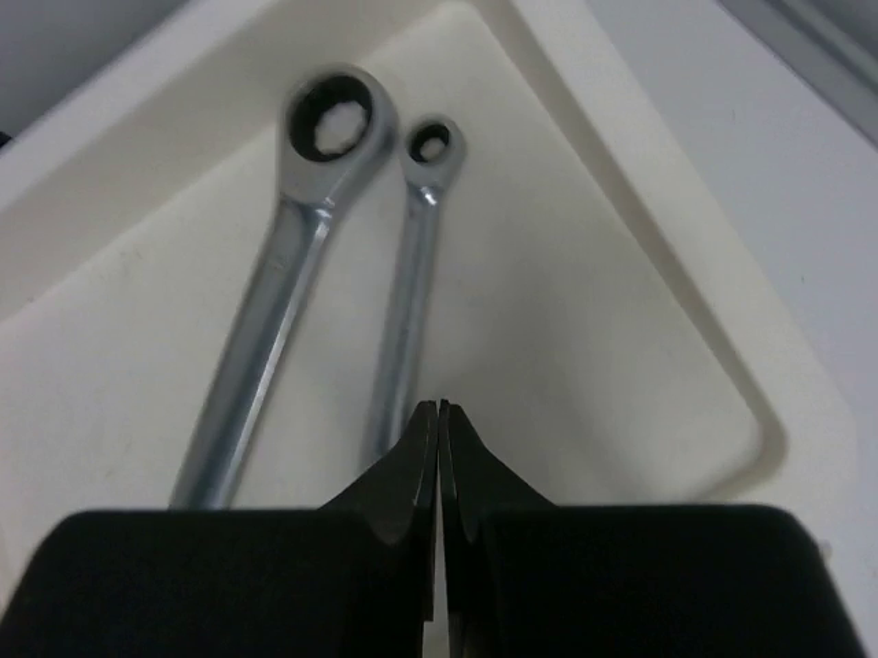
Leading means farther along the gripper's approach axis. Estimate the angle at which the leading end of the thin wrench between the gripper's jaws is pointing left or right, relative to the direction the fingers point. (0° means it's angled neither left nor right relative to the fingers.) right by 11°
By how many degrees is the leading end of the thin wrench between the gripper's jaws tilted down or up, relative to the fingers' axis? up by 37°
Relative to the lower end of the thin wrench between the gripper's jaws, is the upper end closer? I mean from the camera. no
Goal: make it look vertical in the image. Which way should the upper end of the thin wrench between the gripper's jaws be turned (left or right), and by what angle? turn it left by 9°
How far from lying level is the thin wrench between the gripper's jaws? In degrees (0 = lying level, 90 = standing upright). 1°
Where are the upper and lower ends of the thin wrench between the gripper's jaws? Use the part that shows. (439, 116) and (382, 463)
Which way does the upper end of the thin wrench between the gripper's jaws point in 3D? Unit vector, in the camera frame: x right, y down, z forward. x=0.16, y=-0.98, z=0.09
